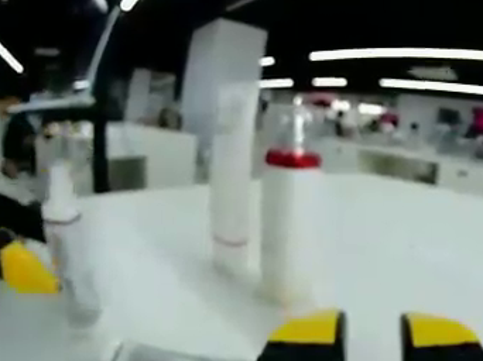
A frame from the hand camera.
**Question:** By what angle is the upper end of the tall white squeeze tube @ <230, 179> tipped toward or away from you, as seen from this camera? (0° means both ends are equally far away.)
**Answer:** toward by 11°

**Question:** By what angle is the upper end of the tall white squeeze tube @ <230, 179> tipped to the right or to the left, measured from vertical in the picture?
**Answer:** right by 2°

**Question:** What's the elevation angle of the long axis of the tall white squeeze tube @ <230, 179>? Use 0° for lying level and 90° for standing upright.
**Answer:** 88°

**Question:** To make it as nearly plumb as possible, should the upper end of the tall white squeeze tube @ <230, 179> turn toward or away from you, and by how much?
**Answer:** turn it toward me by 2°

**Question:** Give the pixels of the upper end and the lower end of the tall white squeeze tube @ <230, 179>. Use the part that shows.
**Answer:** <238, 82> and <232, 277>

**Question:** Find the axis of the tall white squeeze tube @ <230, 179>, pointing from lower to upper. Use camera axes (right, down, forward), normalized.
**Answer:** [0.03, -0.98, -0.17]

